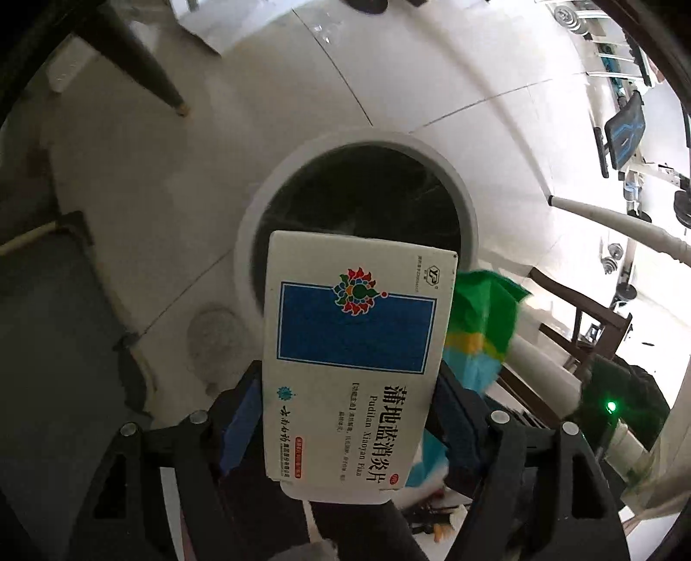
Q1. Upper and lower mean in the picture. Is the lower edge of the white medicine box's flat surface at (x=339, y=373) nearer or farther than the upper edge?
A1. farther

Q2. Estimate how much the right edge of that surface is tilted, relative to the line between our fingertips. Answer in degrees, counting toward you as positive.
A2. 1

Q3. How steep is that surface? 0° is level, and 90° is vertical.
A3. 25°

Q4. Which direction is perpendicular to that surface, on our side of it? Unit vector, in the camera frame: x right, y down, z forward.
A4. (-0.01, 0.10, -1.00)

